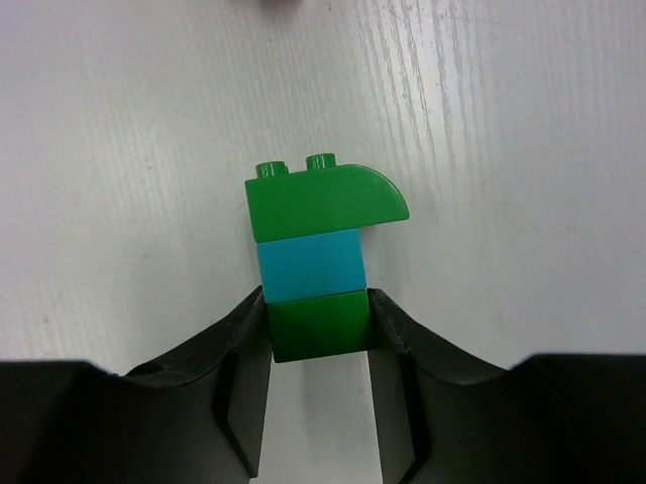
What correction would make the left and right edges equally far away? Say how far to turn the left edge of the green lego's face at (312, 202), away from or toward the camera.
Turn it away from the camera by 1°
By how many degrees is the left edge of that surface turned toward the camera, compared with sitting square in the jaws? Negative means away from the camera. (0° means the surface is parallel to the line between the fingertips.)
3
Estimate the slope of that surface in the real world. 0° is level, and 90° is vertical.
4°
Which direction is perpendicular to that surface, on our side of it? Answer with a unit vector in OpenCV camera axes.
x=0.04, y=0.08, z=-1.00
